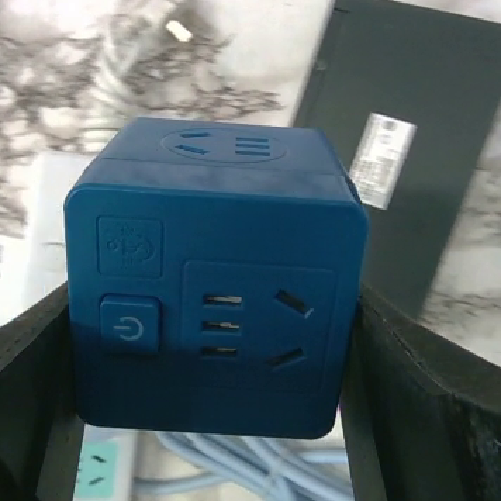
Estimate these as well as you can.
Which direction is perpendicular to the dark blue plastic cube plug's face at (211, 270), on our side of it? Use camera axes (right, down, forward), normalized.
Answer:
(0.01, 0.40, -0.92)
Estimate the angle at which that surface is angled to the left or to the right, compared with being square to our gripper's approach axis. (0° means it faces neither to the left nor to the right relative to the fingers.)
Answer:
0°
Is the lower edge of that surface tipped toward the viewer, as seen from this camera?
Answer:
no
